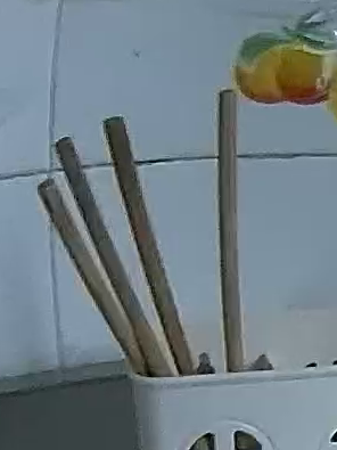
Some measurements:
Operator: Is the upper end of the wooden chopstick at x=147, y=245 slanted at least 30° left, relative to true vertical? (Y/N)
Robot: N
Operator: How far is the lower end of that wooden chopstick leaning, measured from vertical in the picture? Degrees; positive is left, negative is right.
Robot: -17
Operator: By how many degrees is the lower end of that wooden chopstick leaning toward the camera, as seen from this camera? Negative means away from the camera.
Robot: -22
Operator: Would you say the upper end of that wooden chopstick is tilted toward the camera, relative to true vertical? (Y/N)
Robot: Y
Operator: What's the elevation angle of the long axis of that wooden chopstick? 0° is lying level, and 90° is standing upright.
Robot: 71°.
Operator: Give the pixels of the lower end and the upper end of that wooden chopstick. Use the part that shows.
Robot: x=189, y=373 and x=112, y=116
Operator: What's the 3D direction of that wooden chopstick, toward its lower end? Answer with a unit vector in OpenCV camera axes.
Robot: x=0.28, y=0.89, z=0.35
